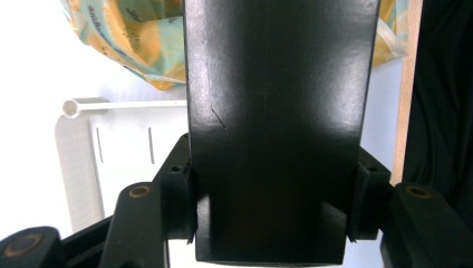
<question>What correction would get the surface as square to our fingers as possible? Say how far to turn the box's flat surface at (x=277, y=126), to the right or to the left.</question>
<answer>Turn it to the right by 3 deg</answer>
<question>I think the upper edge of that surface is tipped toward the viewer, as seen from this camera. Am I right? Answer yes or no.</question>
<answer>Yes</answer>
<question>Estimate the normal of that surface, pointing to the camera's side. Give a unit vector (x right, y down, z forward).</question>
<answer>x=-0.05, y=0.21, z=-0.98</answer>
